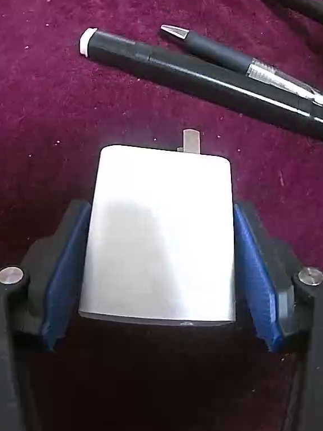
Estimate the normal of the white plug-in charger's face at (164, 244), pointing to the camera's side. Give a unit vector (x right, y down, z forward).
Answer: [0.08, -0.33, -0.94]
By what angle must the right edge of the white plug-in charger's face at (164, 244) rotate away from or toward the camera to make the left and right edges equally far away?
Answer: turn it toward the camera by 5 deg
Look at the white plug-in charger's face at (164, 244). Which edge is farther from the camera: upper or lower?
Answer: upper
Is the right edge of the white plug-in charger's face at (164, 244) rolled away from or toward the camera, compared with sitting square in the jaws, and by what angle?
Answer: away by 4 deg
